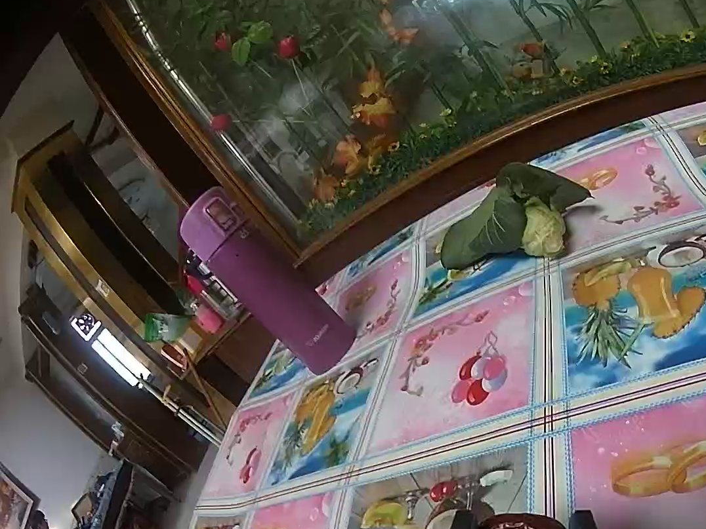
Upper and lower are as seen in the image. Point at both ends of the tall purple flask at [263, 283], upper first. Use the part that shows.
[192, 204] and [339, 360]
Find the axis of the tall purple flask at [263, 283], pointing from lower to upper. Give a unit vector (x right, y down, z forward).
x=-0.63, y=-0.74, z=-0.24
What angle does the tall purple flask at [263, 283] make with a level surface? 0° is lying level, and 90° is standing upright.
88 degrees
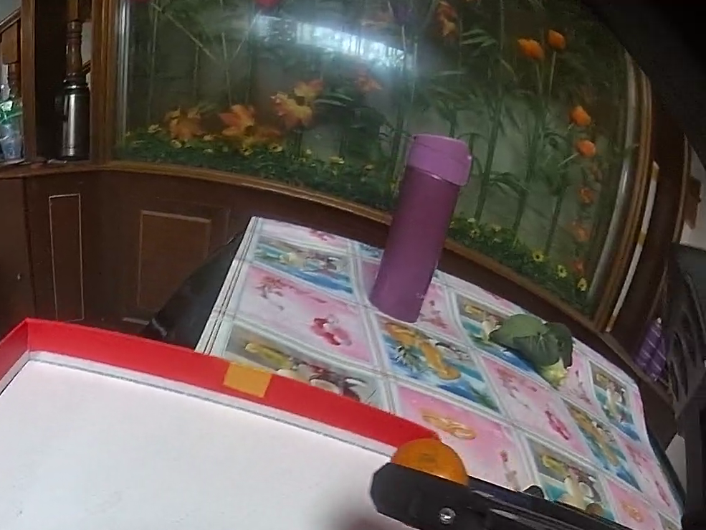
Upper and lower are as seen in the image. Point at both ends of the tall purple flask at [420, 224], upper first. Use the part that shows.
[438, 131] and [393, 317]
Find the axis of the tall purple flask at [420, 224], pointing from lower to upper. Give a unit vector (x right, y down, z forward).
x=0.27, y=-0.93, z=-0.26
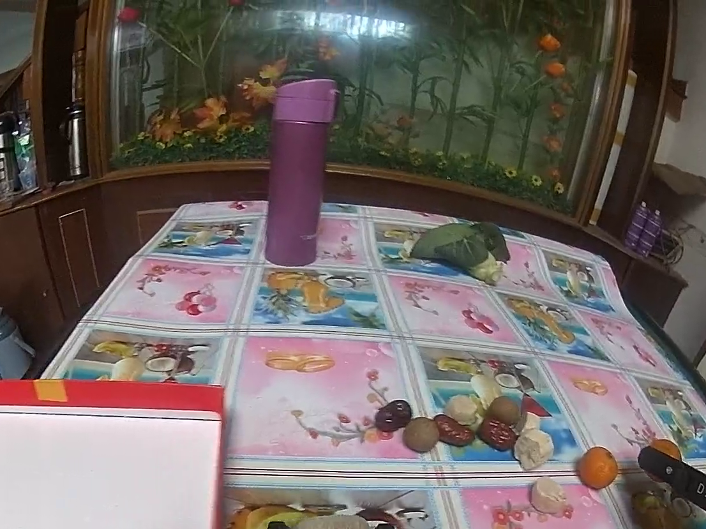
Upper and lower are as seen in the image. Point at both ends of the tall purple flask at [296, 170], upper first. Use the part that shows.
[307, 77] and [288, 266]
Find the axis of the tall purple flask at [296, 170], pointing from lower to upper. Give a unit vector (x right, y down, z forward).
x=0.15, y=-0.90, z=-0.40
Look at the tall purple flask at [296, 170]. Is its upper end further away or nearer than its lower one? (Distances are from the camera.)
nearer
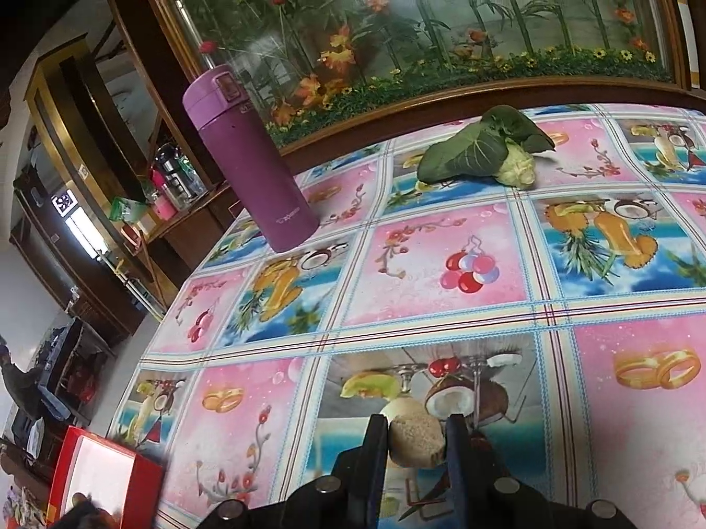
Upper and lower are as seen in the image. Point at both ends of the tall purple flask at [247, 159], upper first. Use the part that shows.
[196, 78] and [303, 241]
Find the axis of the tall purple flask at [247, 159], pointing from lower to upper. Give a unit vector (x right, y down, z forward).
x=-0.45, y=-0.72, z=-0.53
